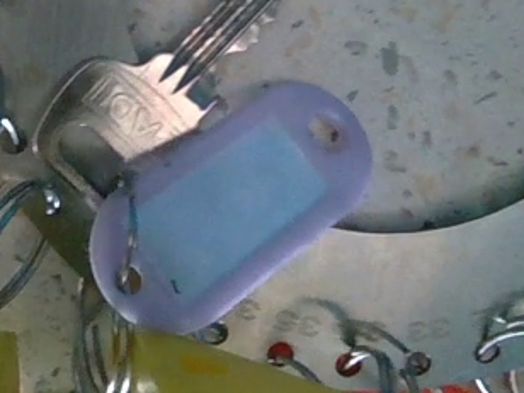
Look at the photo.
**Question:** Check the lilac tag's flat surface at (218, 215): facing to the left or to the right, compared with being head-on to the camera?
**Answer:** To the right.

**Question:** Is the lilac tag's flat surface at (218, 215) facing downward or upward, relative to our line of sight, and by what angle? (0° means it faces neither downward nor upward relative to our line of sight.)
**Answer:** 2° upward.

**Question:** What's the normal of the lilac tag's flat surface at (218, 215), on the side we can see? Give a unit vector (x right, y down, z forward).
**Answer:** [0.34, -0.07, -0.94]

